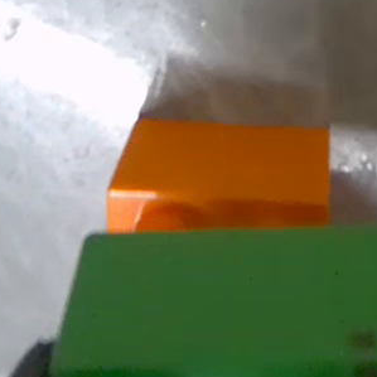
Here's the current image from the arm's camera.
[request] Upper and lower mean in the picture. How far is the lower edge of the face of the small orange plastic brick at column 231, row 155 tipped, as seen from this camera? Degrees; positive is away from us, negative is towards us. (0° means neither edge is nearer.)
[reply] -62
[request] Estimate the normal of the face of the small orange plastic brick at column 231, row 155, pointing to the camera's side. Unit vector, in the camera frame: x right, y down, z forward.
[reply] (0.02, -0.87, -0.50)
